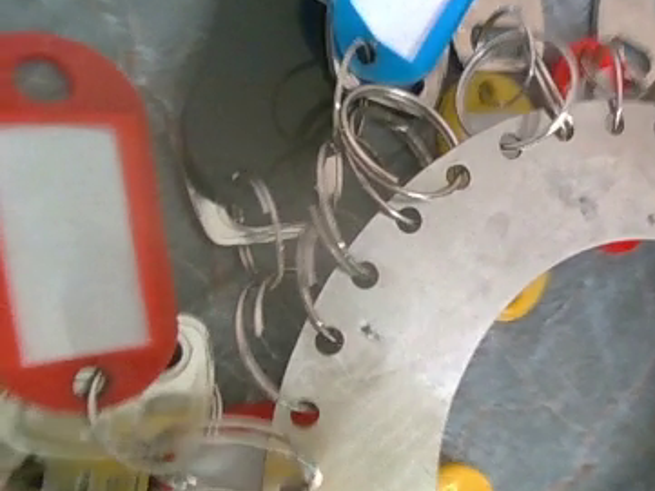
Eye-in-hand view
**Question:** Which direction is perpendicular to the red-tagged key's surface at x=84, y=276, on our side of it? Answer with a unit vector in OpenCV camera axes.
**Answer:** (0.40, -0.03, -0.92)

